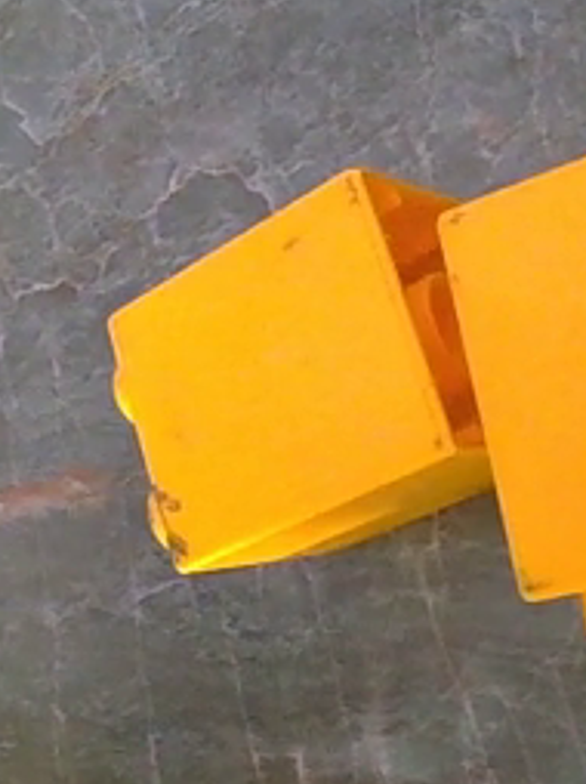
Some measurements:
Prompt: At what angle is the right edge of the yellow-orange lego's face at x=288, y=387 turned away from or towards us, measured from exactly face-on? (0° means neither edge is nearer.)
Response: 37 degrees towards

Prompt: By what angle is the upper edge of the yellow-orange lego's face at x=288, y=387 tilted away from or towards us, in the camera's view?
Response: 2 degrees away

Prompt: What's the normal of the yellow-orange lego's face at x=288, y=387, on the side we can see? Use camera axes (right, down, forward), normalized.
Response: x=-0.60, y=-0.02, z=-0.80

